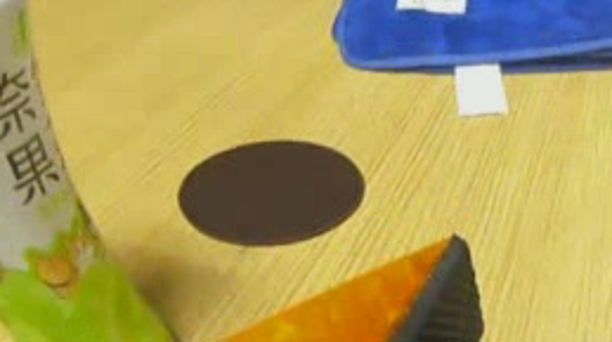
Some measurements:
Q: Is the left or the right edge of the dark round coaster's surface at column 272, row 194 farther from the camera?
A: left
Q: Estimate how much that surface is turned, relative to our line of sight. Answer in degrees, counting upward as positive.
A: 54
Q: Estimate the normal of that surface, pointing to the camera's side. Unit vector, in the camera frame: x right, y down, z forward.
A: x=-0.14, y=-0.82, z=-0.56
